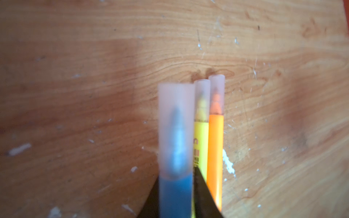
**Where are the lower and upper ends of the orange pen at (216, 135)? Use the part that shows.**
(214, 209) and (217, 74)

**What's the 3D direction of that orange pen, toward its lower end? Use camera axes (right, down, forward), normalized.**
(-0.07, 0.99, -0.11)

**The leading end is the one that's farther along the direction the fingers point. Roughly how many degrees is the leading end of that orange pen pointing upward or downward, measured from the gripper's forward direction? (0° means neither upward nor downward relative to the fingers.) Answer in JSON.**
{"direction": "up", "degrees": 55}

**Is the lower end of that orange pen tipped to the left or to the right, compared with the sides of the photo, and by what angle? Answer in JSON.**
{"direction": "left", "degrees": 1}

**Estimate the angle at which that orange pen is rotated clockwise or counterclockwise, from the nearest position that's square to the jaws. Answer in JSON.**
{"direction": "CW", "degrees": 5}

